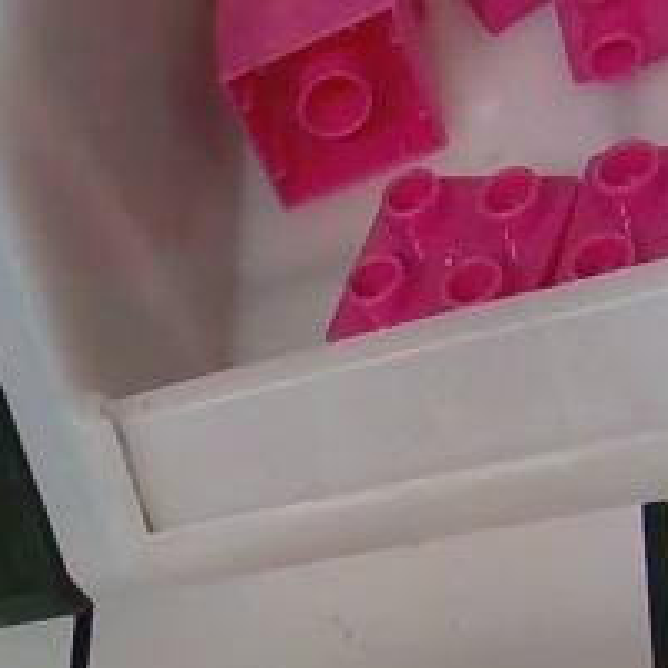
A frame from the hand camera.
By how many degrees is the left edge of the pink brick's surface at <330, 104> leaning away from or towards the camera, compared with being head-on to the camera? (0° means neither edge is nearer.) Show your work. Normal (right, down, forward): [0.03, 0.69, -0.72]
Result: towards the camera by 3°
